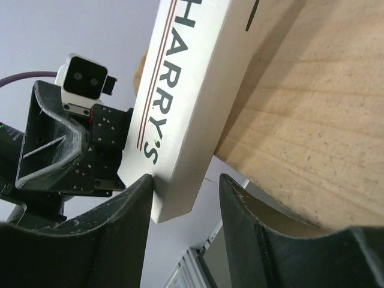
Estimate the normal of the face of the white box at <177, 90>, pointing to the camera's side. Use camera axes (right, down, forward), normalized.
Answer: (-0.77, 0.00, -0.64)
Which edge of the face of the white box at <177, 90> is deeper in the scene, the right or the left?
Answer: The left edge.
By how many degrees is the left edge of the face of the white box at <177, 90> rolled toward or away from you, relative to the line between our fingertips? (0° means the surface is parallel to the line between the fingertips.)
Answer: 51 degrees away from me.
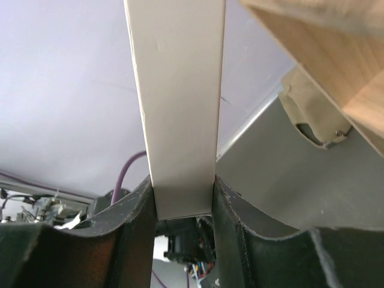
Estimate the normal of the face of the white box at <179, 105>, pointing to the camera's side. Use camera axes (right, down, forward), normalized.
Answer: (0.17, 0.55, -0.82)
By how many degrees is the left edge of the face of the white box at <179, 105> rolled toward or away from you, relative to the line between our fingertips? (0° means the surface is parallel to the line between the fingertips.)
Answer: 10 degrees toward me.
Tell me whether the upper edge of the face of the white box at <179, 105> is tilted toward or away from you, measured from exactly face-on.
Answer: Toward me.
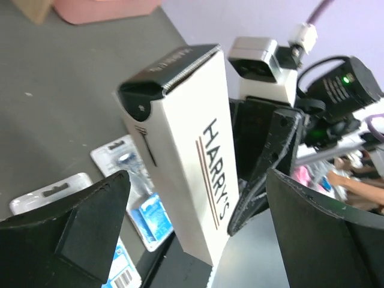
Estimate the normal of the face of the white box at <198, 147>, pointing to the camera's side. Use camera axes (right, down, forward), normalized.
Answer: (0.79, 0.26, -0.55)
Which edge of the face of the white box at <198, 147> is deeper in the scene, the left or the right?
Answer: The right edge.
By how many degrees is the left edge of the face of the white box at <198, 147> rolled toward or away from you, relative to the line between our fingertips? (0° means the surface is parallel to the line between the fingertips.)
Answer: 54 degrees toward me.
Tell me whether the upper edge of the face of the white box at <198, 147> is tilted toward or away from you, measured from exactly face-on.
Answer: Toward me.
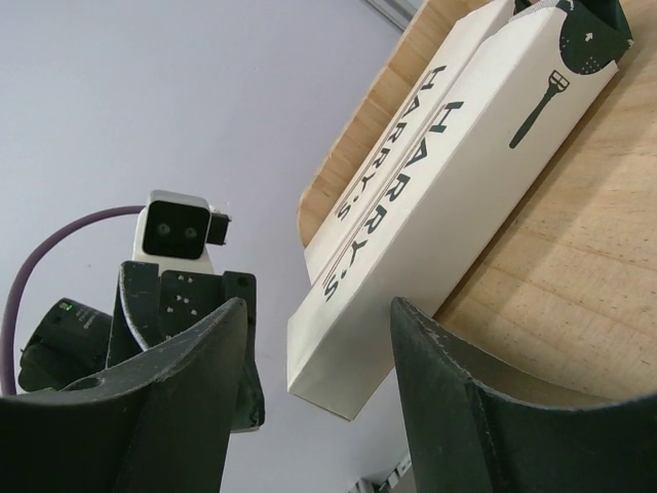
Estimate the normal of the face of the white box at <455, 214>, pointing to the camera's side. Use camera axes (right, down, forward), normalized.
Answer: (0.11, 0.26, -0.96)
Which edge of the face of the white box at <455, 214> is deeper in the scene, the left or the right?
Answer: The right edge.
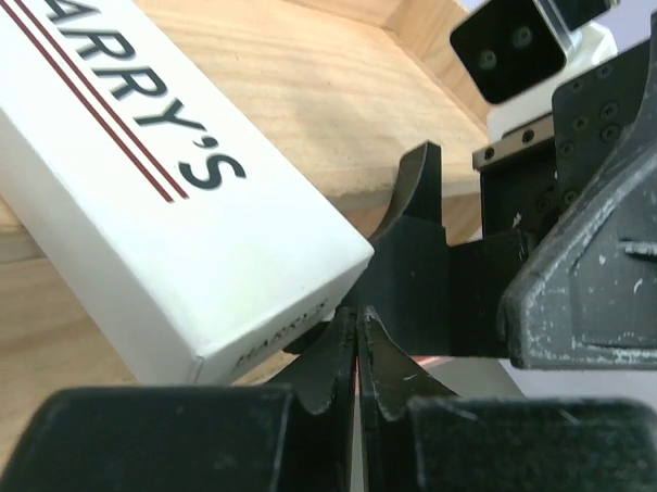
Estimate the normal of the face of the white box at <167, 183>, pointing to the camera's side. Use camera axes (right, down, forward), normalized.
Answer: (0.41, -0.60, -0.69)
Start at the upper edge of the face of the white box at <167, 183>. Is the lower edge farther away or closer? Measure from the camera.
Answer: Closer.
